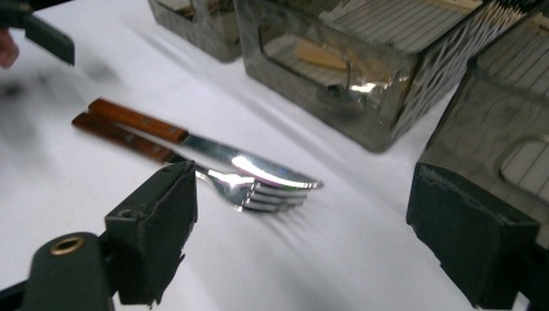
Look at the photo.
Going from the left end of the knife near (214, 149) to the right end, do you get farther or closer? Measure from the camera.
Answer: closer
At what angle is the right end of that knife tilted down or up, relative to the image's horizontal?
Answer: 21° down
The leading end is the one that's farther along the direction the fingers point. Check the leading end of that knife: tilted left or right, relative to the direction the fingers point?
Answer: left
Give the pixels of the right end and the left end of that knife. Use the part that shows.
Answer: (320, 190) and (90, 102)
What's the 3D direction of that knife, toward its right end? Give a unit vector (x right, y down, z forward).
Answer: [0.91, 0.33, -0.26]
